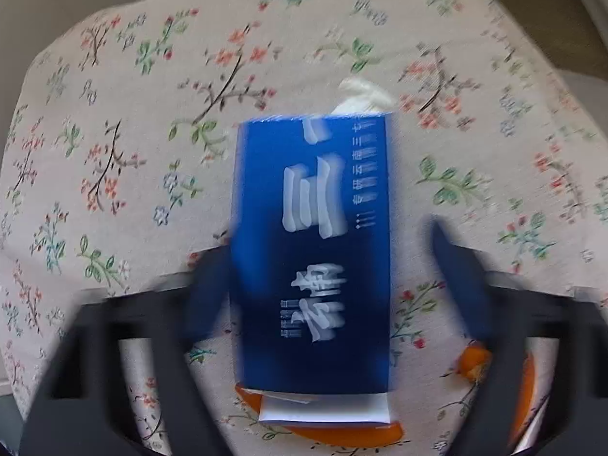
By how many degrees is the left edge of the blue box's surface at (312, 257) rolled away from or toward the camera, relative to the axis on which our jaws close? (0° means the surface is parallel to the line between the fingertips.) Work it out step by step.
Normal (right, down, forward): (-0.08, -0.04, -1.00)
Line between the fingertips: (0.99, 0.02, -0.11)
Result: 2° toward the camera
